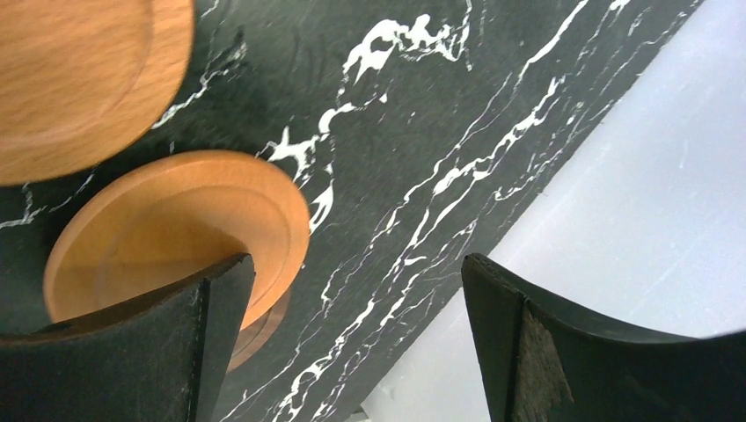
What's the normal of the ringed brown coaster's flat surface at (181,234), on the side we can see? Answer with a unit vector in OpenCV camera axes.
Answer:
x=0.64, y=0.48, z=-0.60
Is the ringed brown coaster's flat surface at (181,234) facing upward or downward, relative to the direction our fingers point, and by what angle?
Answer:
11° up
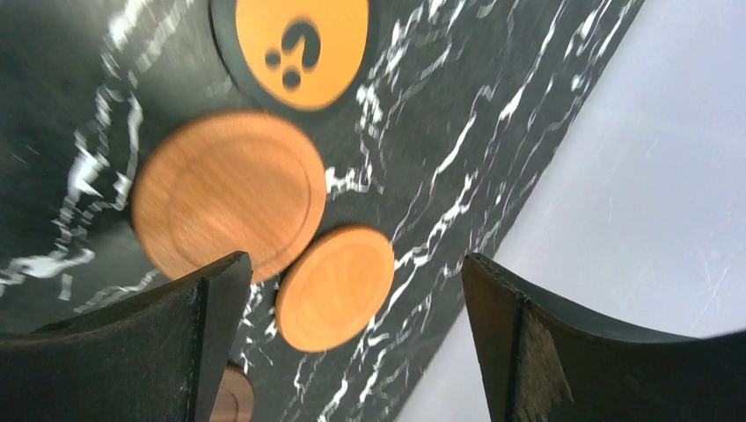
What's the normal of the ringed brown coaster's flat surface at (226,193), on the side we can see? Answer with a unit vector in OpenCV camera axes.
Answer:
x=0.61, y=0.38, z=-0.69
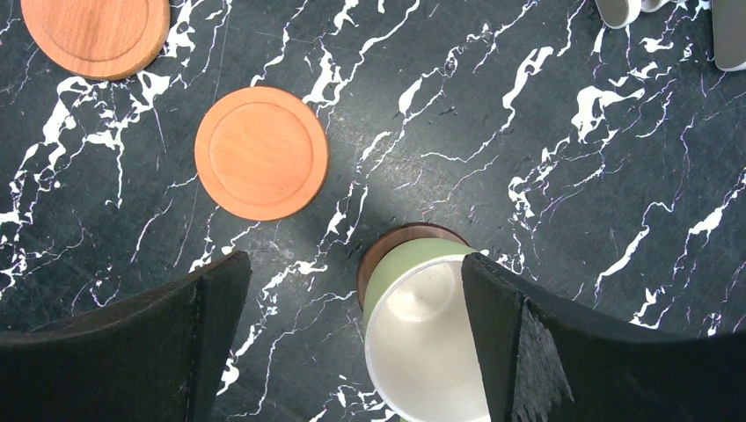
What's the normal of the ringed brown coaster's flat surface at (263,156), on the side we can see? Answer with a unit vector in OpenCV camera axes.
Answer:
x=0.04, y=0.08, z=-1.00
